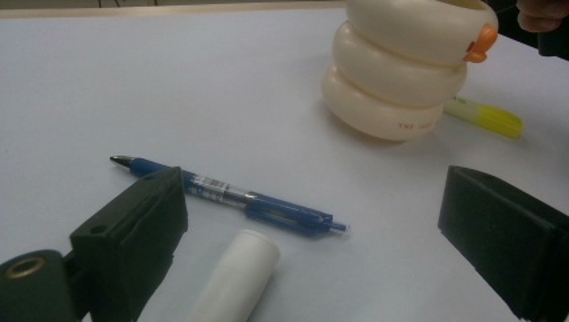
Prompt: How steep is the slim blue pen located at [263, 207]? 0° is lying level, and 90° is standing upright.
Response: 0°

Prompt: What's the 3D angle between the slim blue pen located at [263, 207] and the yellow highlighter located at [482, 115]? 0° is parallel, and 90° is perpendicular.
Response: 10°

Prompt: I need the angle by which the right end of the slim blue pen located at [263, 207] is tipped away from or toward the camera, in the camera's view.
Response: Toward the camera by 8°

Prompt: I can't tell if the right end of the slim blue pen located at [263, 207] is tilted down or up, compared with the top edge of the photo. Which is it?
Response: Down

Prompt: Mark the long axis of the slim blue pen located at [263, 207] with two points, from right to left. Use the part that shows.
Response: [345, 234] and [180, 179]

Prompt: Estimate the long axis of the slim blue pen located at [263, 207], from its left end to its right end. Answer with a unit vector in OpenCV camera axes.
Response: [0.95, 0.30, -0.10]

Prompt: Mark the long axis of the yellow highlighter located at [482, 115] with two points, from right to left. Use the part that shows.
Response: [522, 130] and [446, 102]

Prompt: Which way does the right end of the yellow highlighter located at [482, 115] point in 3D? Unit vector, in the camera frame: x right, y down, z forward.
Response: [0.89, 0.41, -0.21]

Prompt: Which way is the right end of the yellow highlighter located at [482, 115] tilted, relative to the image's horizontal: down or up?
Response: Down

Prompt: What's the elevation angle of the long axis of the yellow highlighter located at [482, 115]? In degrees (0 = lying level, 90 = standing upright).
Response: 1°

